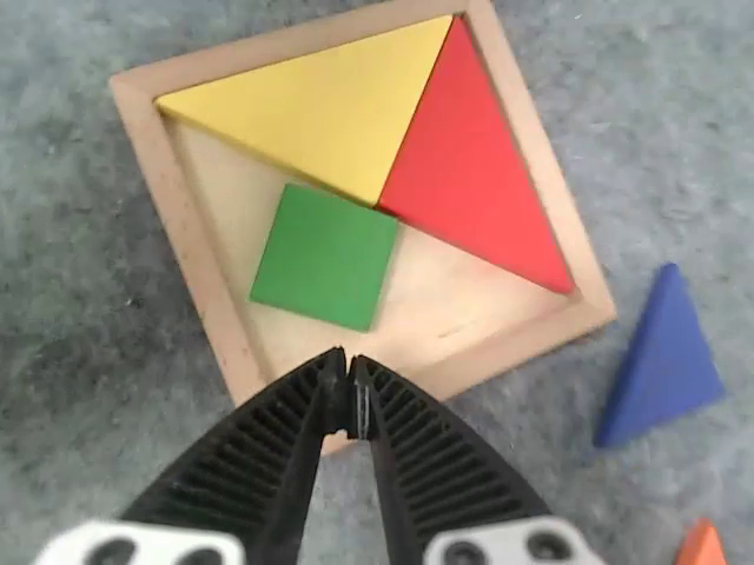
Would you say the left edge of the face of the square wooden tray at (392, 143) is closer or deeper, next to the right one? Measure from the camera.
closer
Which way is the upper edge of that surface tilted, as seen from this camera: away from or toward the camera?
away
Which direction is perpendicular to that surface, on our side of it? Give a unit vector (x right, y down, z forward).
[0.20, -0.11, -0.97]
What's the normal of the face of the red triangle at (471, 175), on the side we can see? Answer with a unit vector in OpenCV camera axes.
[0.20, -0.11, -0.97]
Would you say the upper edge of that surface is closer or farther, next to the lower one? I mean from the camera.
farther
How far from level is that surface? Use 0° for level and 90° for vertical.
1 degree
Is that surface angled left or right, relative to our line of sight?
right
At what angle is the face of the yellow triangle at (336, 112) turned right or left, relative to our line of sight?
8 degrees right
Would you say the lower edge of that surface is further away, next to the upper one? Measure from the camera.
no
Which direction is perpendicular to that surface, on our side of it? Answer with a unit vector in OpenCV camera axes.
[0.19, -0.14, -0.97]
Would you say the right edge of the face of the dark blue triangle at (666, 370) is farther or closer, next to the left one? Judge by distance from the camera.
farther
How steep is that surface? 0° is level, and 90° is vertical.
2 degrees
